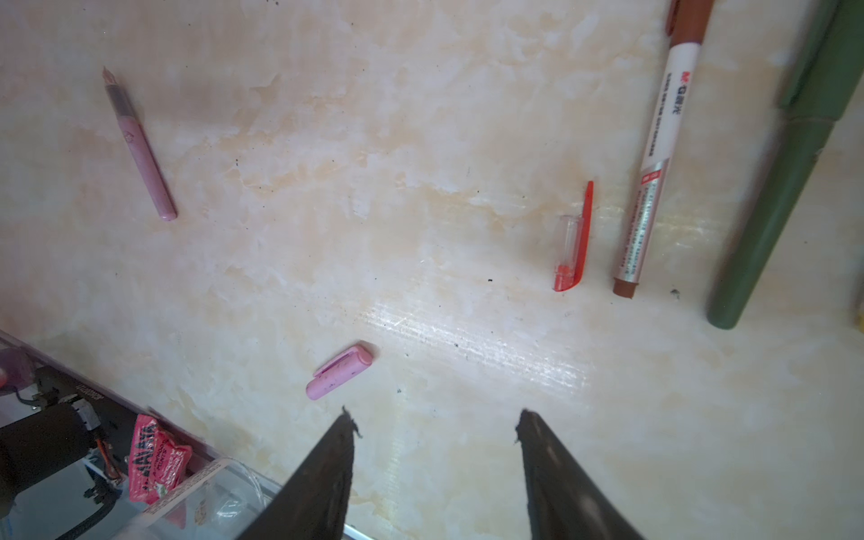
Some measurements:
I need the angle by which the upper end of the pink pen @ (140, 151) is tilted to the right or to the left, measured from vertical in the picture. Left by 23 degrees.
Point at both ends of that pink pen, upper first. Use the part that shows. (105, 68) and (170, 220)
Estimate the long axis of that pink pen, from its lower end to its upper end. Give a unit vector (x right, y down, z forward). x=-0.40, y=-0.92, z=-0.05
